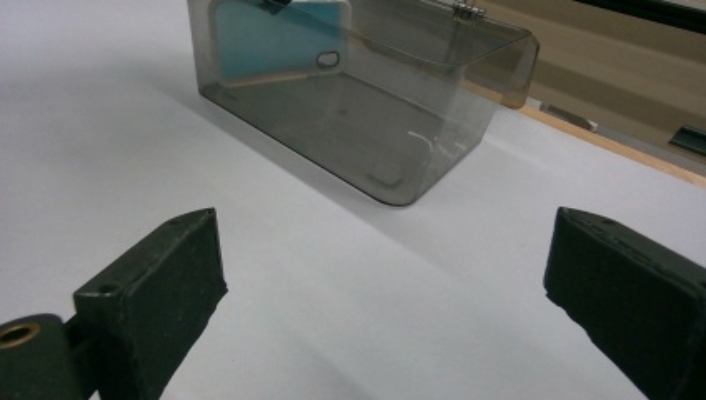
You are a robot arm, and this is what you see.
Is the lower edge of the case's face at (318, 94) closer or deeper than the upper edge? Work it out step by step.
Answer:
Normal (right, down, forward): [-0.59, 0.45, -0.68]
Result: Deeper
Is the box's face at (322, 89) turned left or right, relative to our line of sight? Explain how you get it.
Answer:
Normal (right, down, forward): [-0.59, 0.45, -0.68]
Result: Left
